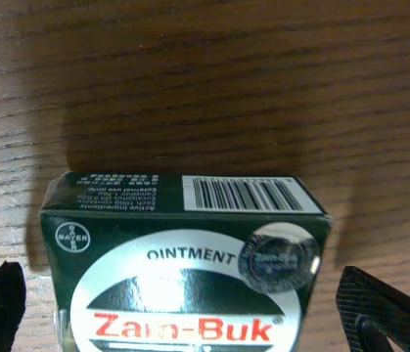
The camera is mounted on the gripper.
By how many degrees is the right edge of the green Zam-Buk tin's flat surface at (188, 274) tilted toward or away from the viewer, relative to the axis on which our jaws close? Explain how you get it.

Normal (right, down, forward): x=0.08, y=0.31, z=-0.95
Line between the fingertips: x=1.00, y=0.01, z=0.07
Result: 1° away

